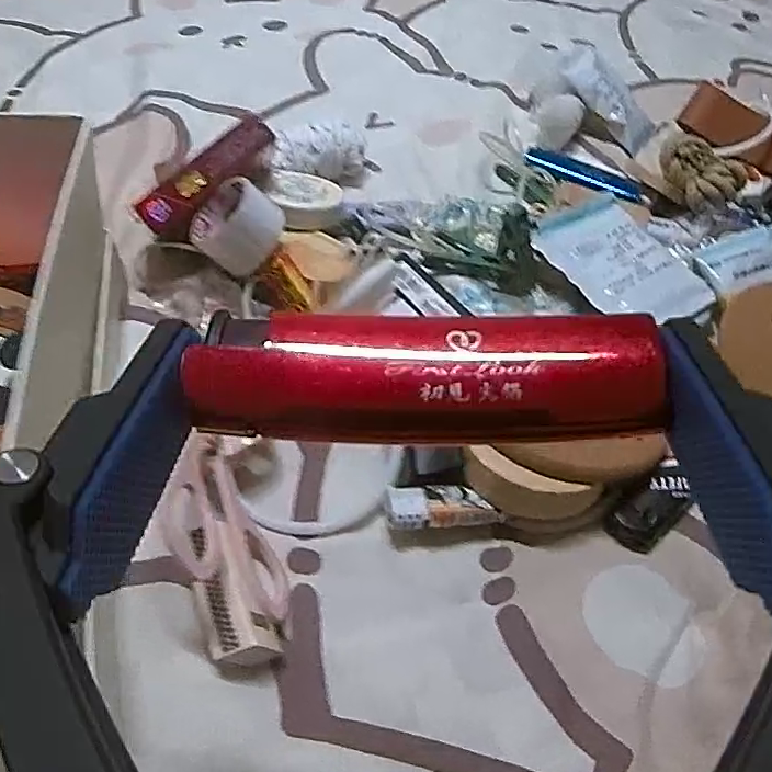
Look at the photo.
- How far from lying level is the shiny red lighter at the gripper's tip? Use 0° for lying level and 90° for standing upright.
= 4°.
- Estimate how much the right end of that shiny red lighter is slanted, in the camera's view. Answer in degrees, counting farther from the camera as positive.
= -1
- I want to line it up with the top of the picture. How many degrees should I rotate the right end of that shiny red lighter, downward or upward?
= 0°.
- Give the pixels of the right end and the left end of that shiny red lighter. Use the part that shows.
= column 666, row 373 and column 181, row 370
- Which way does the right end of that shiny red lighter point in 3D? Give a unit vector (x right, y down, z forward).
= (1.00, 0.02, -0.07)
